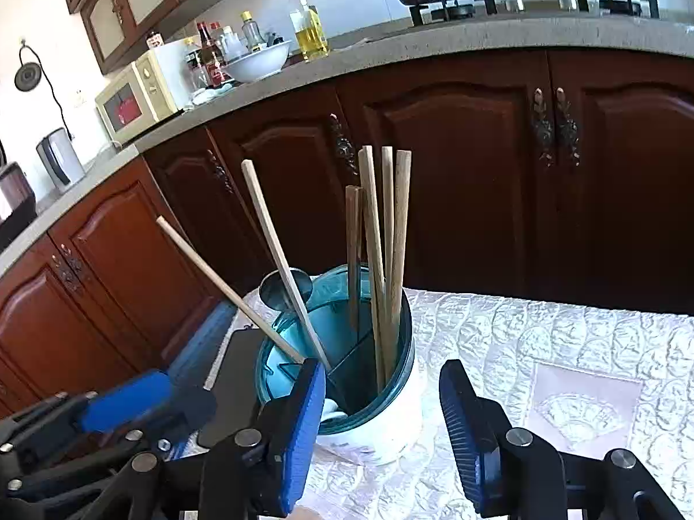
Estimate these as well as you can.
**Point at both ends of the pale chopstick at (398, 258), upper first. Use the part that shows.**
(404, 150) and (391, 367)

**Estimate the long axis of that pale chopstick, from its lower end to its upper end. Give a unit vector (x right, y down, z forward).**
[0.00, -0.93, -0.37]

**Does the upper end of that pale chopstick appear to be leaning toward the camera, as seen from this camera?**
yep

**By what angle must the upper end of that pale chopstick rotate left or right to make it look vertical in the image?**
turn it left by 4°

